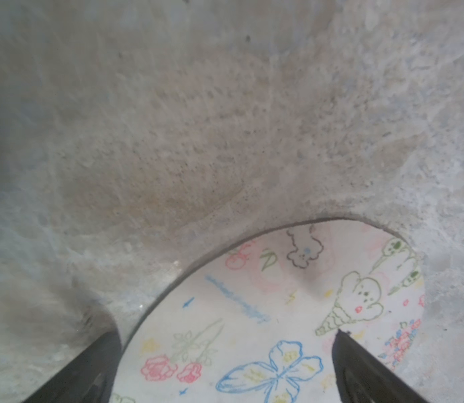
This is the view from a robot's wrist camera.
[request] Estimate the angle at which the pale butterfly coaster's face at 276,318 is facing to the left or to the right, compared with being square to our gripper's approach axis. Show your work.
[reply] Normal (right, down, forward): (0.21, 0.37, -0.90)
Fingers: (-0.01, -0.43, 0.90)
Result: 12 deg to the right
